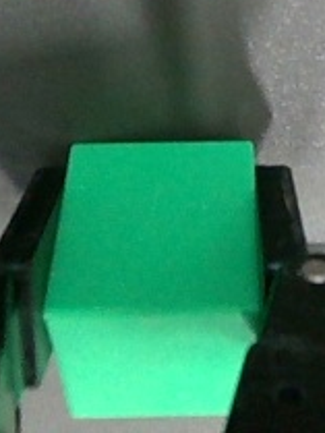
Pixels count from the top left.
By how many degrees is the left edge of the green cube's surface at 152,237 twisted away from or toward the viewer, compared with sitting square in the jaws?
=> toward by 3 degrees
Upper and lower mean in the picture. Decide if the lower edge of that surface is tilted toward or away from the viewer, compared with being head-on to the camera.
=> toward
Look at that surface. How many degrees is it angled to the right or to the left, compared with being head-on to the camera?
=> left by 2 degrees
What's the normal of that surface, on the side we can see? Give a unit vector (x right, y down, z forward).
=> x=-0.01, y=-0.59, z=-0.80
